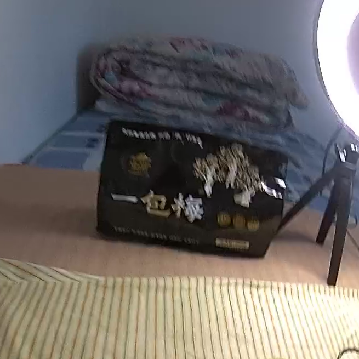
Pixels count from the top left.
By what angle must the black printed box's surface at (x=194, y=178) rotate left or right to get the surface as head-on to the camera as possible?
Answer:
turn it 12 deg left
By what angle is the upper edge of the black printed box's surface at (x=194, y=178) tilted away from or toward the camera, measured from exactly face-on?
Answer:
3 deg away
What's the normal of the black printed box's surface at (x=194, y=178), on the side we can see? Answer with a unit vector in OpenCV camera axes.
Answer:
(0.16, -0.06, -0.99)
